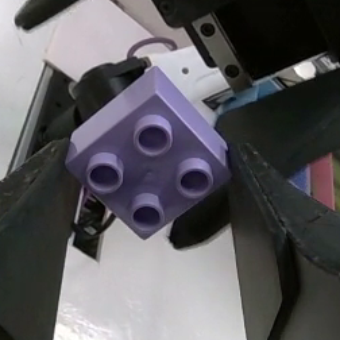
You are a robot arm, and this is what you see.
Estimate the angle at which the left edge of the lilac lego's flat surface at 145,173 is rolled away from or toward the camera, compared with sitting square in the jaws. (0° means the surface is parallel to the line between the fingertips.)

0°.

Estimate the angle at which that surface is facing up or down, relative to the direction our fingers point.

31° up.

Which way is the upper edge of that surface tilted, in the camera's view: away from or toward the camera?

Toward.

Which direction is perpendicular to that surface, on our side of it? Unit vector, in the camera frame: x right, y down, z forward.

[-0.01, 0.47, -0.88]

